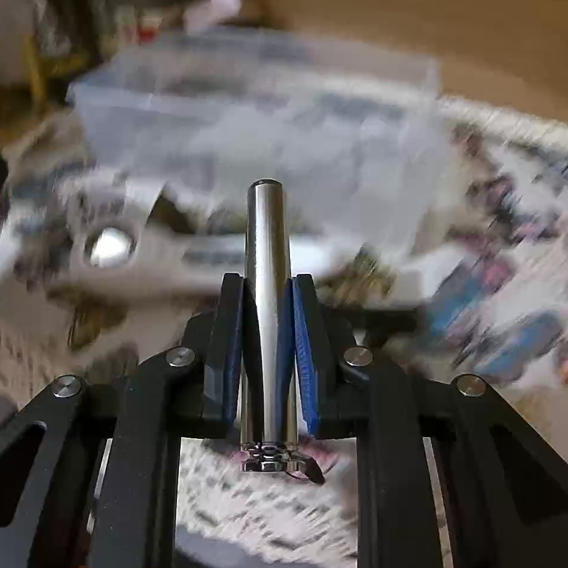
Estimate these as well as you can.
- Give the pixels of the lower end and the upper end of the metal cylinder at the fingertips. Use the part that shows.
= column 270, row 469 and column 265, row 180
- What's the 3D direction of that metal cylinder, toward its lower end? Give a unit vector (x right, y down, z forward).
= (0.04, 0.89, -0.45)
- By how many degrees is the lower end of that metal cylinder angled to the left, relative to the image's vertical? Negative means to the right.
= -1
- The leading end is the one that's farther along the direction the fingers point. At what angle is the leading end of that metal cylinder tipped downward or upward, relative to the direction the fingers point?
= Upward by 35°.
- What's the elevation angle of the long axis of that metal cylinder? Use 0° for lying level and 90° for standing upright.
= 9°.
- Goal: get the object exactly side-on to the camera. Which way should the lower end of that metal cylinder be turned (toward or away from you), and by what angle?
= Turn it away from me by 24°.
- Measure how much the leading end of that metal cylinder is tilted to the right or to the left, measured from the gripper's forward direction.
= To the left by 1°.
